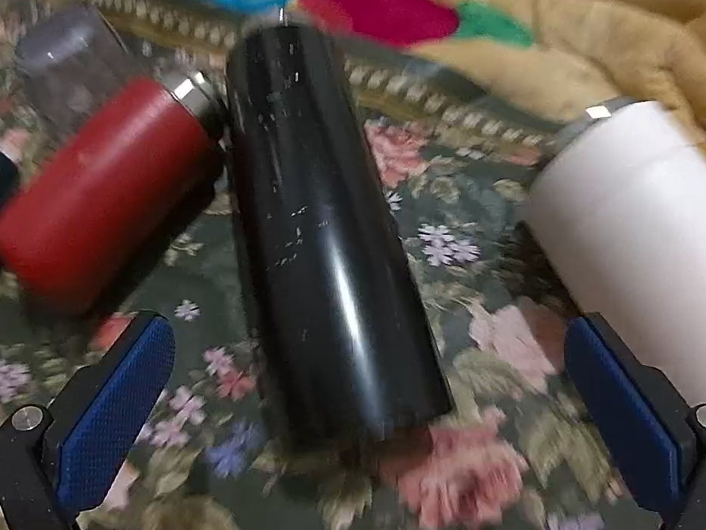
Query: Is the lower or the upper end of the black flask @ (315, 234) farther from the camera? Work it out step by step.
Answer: Ends: upper (265, 14); lower (374, 449)
Axis, lower to upper (right, down, forward): (-0.25, -0.90, 0.36)
Result: Upper
